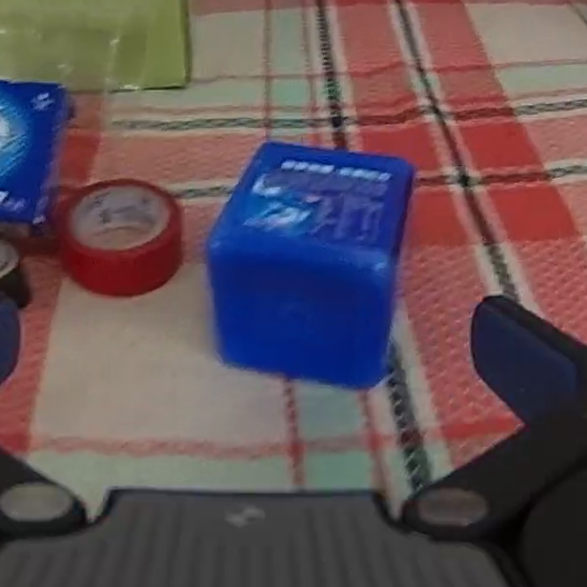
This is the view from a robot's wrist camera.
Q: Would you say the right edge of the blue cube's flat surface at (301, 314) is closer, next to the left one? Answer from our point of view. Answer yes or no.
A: yes
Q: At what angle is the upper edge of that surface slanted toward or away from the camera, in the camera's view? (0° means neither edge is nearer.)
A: 45° toward
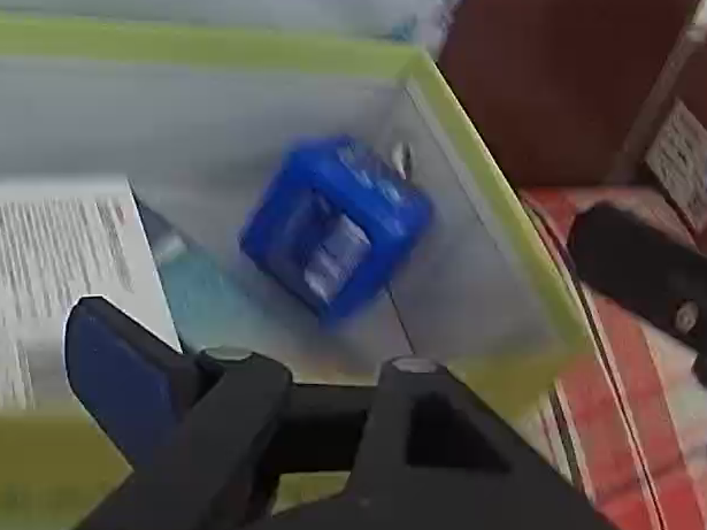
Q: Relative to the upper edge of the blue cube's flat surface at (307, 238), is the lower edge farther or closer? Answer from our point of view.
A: farther
